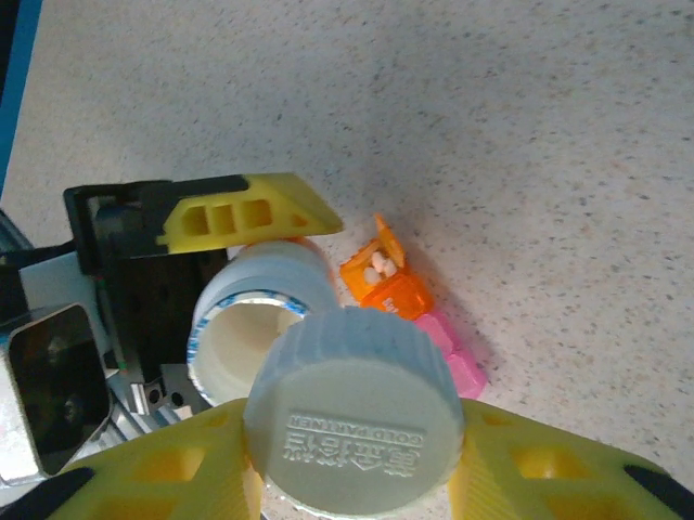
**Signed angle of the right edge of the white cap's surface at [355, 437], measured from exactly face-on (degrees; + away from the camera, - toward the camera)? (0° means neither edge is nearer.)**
-2

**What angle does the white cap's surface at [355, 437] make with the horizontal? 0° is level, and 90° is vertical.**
30 degrees.

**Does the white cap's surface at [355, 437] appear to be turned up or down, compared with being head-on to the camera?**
Down.

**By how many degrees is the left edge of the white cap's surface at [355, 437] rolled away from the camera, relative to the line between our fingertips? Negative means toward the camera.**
2

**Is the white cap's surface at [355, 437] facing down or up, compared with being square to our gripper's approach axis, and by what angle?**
Up by 8 degrees.

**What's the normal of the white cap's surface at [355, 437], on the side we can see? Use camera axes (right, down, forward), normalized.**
[-0.05, 0.30, -0.95]

